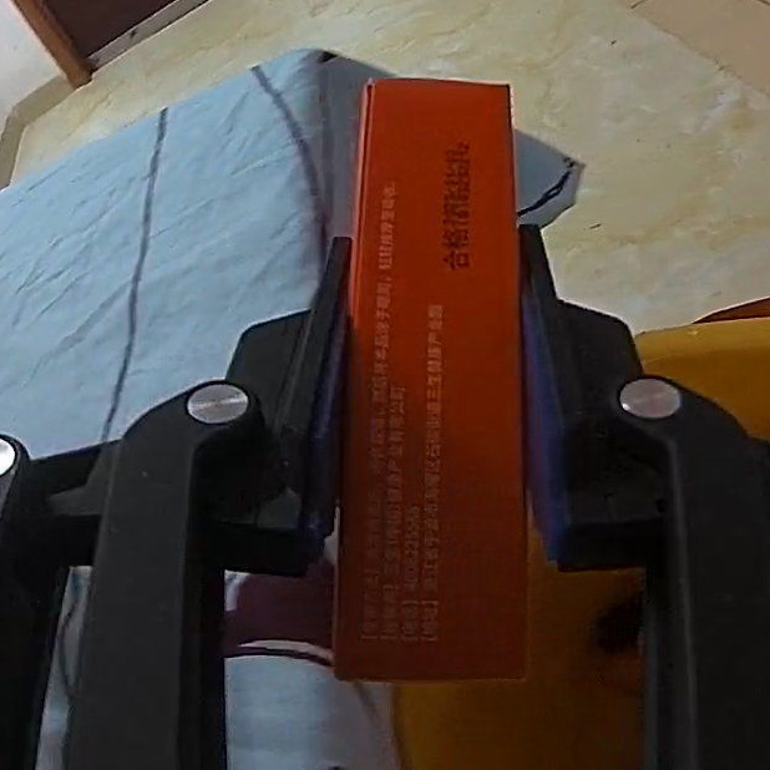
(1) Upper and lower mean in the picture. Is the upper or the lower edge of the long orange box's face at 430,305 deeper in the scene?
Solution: the upper edge
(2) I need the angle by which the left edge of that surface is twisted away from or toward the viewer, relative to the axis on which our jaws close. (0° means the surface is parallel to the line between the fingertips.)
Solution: 4° toward the viewer
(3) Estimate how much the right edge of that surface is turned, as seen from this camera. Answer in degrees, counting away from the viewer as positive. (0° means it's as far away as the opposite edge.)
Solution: 4
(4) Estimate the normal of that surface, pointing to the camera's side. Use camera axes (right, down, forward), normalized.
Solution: [0.02, -0.24, -0.97]
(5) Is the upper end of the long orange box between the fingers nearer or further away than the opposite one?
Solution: further away
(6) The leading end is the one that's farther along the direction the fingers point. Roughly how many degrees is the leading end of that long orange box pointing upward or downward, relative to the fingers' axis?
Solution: 39° upward
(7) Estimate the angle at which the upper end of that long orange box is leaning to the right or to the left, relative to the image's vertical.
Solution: 2° to the right
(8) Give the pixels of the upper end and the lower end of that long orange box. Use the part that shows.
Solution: 439,79 and 421,684
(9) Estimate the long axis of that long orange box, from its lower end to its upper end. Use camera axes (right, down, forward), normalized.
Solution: [0.05, -0.98, 0.22]
